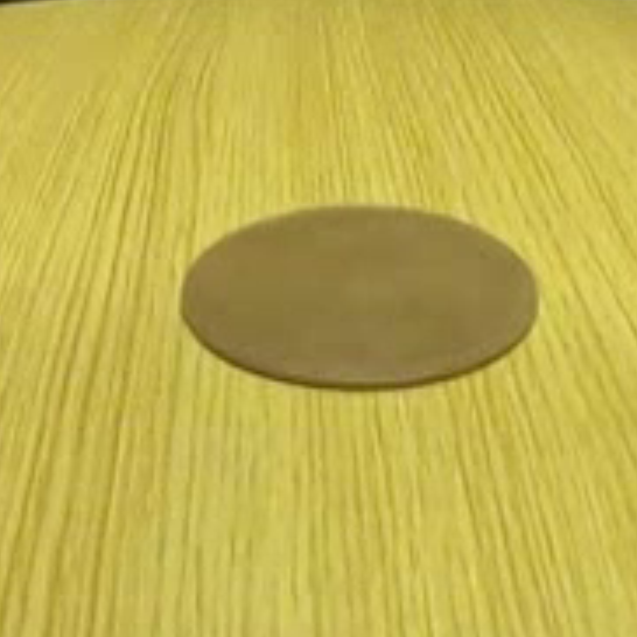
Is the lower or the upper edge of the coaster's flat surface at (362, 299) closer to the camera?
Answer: Lower
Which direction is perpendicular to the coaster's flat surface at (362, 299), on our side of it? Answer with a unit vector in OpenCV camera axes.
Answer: (-0.02, -0.82, -0.58)
